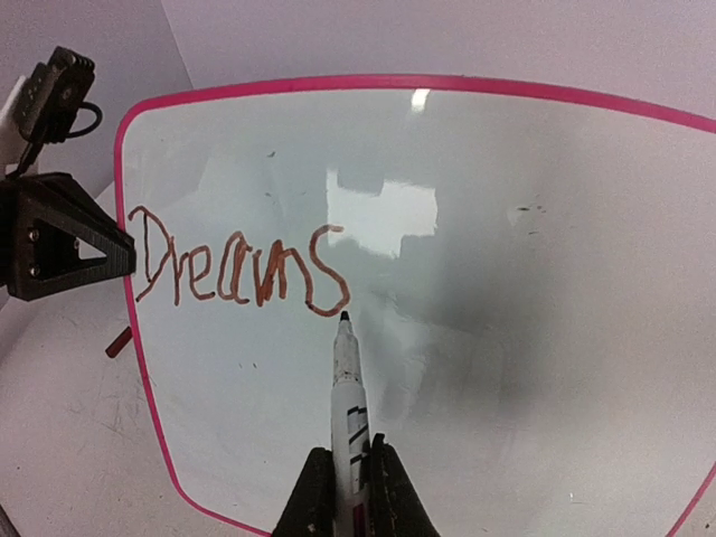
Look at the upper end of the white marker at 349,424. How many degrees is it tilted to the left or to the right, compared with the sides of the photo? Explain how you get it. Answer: Ends: upper 347,311; lower 352,536
Result: 1° to the left
